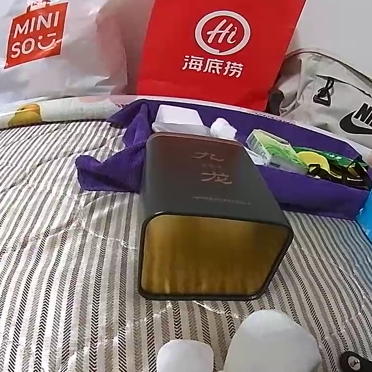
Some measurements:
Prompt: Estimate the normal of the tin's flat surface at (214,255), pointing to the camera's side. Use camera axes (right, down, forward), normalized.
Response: x=0.09, y=0.49, z=-0.87

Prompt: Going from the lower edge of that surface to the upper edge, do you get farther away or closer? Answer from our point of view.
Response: closer

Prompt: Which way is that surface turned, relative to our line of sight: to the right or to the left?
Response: to the right

